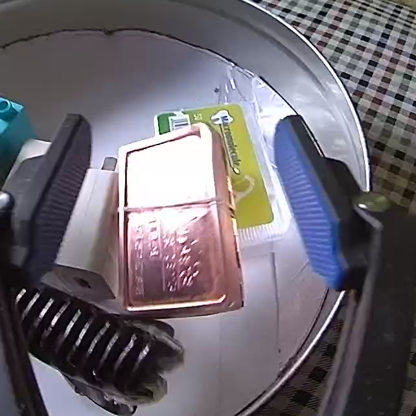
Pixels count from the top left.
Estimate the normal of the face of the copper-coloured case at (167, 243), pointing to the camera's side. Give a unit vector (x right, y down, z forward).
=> x=-0.24, y=-0.38, z=-0.89
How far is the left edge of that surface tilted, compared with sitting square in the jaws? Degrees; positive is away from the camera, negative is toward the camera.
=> 17
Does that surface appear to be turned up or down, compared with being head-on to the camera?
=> Up
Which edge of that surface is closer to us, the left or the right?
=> Right
